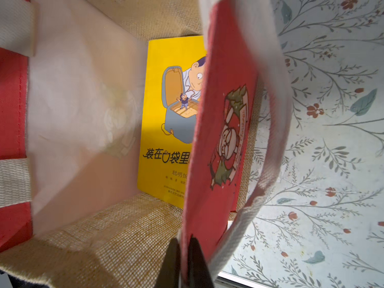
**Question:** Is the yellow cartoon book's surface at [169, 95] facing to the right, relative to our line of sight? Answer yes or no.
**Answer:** no

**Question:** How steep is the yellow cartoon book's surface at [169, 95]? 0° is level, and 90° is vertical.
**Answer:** 4 degrees

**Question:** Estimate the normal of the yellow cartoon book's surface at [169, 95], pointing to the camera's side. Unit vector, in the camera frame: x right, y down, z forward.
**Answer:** [-0.39, 0.06, -0.92]

